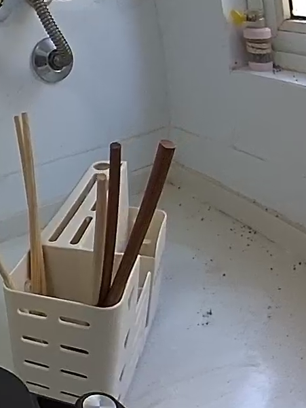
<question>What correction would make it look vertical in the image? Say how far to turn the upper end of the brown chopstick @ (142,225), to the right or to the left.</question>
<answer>Turn it 20° left.</answer>
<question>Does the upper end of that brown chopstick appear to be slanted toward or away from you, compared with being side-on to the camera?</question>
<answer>Toward.</answer>
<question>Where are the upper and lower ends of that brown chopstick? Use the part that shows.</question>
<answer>(168,141) and (108,307)</answer>
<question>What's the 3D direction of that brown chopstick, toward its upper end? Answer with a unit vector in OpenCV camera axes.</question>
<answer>x=0.29, y=-0.78, z=-0.55</answer>
